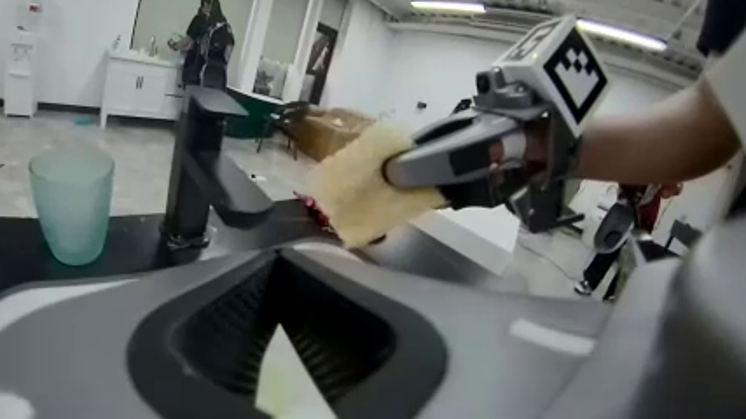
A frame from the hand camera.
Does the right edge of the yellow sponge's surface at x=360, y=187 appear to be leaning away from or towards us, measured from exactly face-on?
Away.

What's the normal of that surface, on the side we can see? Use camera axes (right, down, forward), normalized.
x=0.20, y=0.16, z=-0.97

